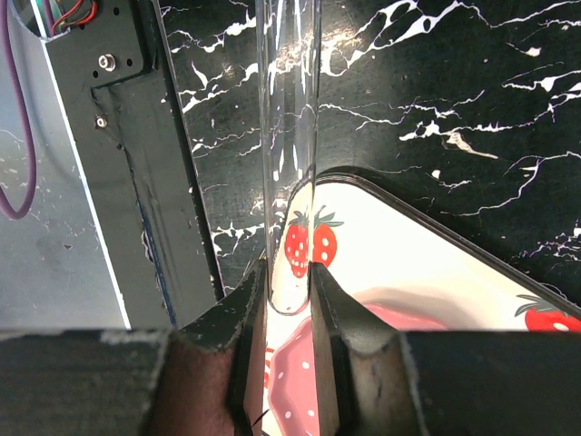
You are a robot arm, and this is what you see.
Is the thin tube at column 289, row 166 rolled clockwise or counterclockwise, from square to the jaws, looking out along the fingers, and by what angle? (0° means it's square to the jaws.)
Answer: Clockwise by 1 deg
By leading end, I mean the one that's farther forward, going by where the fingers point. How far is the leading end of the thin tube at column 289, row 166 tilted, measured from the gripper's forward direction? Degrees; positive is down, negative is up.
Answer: -71
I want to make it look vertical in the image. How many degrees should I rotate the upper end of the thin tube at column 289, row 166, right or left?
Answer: 0 deg
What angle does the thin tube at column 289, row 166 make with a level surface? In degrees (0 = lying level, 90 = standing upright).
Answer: 14 deg
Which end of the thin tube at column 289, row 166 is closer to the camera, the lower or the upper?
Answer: The upper end
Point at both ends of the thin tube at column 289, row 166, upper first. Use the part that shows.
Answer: column 289, row 0 and column 289, row 313
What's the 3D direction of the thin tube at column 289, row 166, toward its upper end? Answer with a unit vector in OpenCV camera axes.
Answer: (0.00, -0.87, -0.50)
